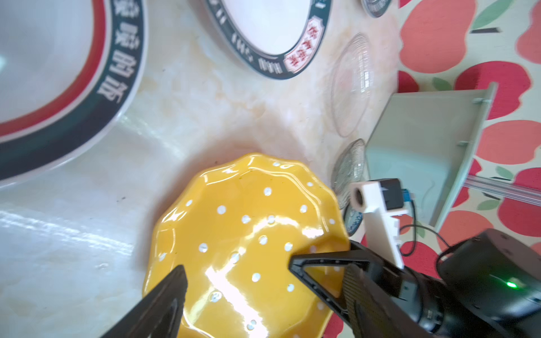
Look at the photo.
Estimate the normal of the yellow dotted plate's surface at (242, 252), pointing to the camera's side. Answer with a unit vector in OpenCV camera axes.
[0.38, 0.07, -0.92]
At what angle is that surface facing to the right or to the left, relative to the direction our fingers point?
Right by 22°.
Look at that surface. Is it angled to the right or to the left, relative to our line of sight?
Right.
